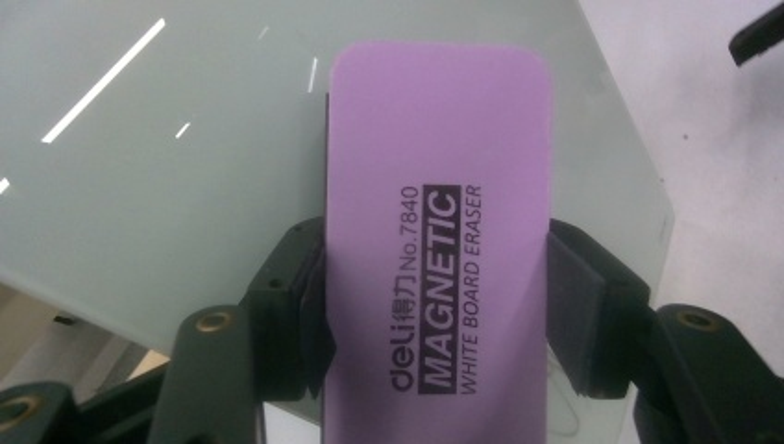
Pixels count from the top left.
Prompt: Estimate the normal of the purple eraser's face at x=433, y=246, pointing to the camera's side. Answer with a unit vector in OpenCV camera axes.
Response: [0.06, -0.06, -1.00]

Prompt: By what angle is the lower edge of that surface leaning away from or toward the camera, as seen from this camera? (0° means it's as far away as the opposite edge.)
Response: 0°.

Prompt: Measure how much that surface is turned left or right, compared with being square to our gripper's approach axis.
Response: 4° right.

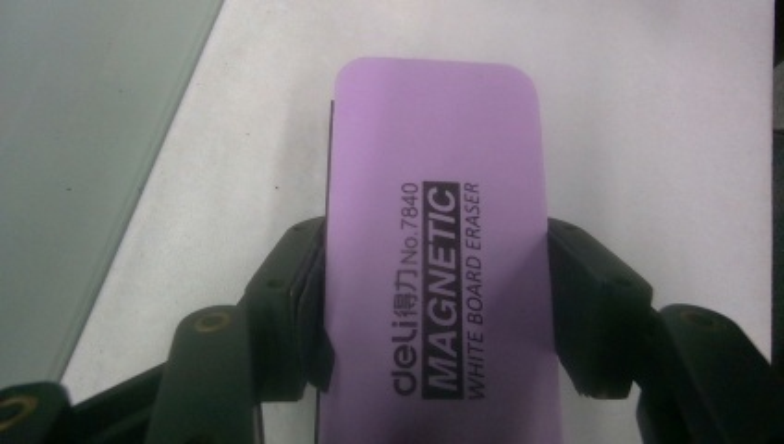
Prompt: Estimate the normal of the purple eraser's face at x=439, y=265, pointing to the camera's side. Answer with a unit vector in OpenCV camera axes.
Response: [0.10, -0.21, -0.97]

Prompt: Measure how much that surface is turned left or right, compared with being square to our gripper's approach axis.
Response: 6° right.

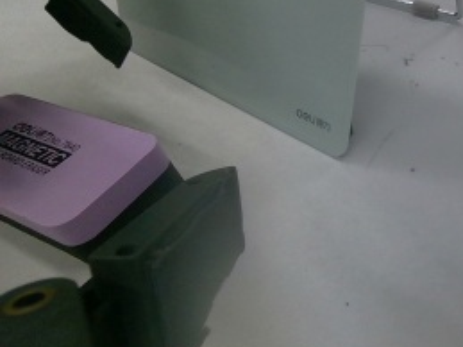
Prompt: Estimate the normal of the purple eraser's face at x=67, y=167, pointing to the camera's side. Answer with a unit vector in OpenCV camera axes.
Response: [-0.34, -0.67, -0.66]

